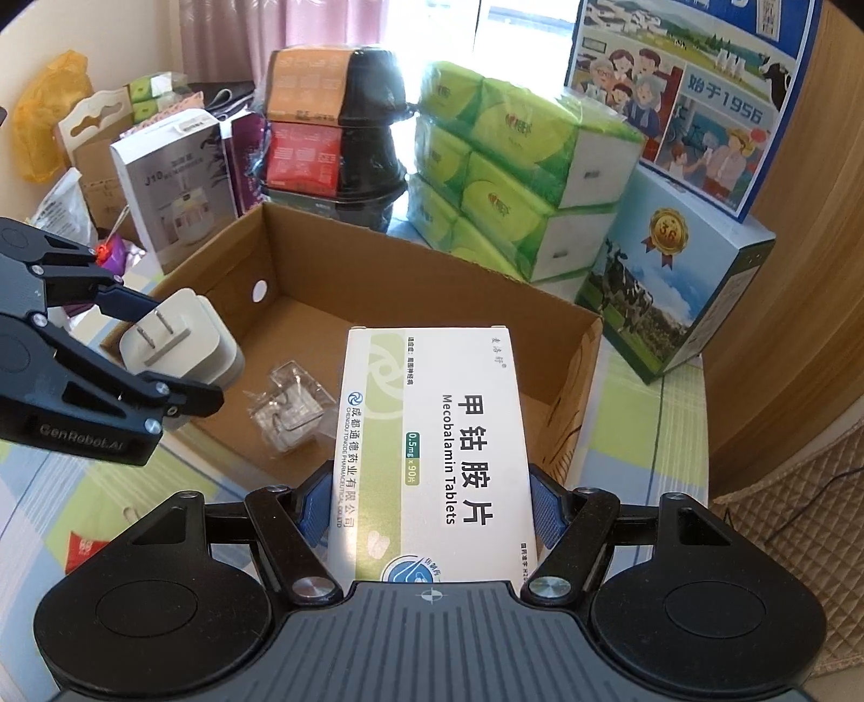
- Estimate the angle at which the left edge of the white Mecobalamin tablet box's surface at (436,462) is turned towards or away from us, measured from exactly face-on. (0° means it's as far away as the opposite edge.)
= Towards by 1 deg.
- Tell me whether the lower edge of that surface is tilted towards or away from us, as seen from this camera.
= Towards.
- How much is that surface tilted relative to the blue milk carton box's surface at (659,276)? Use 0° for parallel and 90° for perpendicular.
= 85 deg.
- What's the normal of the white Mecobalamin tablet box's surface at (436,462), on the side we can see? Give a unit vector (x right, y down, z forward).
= (0.01, -0.60, -0.80)
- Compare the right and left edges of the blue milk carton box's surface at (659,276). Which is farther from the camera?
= Left.
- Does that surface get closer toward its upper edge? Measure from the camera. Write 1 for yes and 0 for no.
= 1
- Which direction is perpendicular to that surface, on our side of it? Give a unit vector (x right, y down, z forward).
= (-0.88, 0.31, -0.36)
